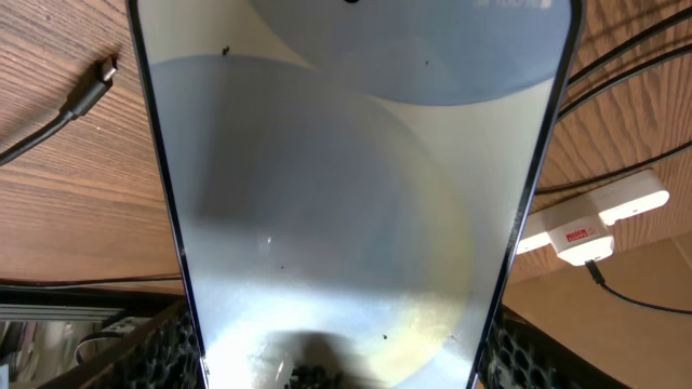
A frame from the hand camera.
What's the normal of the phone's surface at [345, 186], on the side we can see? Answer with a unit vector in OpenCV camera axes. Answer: (-0.05, 0.42, -0.91)
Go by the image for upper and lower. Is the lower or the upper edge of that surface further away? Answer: The lower edge.
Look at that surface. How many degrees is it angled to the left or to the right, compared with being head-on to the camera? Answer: 3 degrees to the left.
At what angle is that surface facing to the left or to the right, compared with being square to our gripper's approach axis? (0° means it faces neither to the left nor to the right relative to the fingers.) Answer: 3 degrees to the left.
